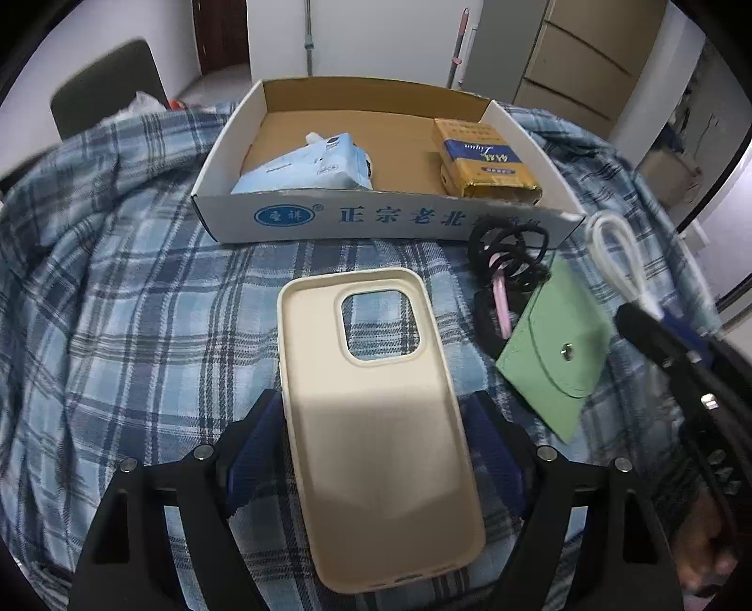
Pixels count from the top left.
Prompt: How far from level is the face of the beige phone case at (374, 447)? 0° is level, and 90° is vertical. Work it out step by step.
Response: Normal (right, down, forward): (0.07, -0.49, -0.87)
Up: (0.10, -0.47, -0.88)
Result: 2 degrees

